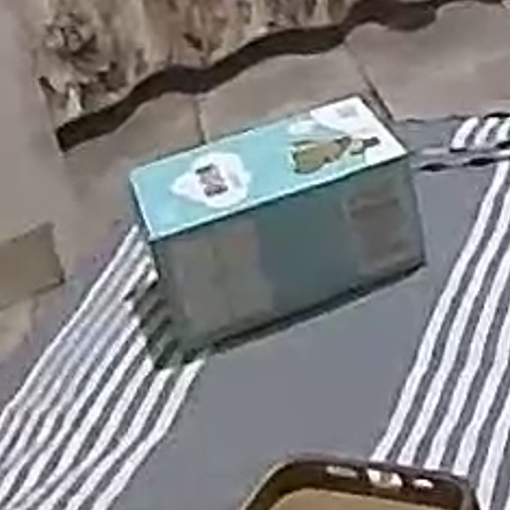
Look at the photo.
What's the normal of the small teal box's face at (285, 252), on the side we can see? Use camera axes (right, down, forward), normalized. x=0.19, y=0.32, z=-0.93
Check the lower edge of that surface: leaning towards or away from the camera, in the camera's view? away
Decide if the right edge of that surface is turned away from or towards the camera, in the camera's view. away
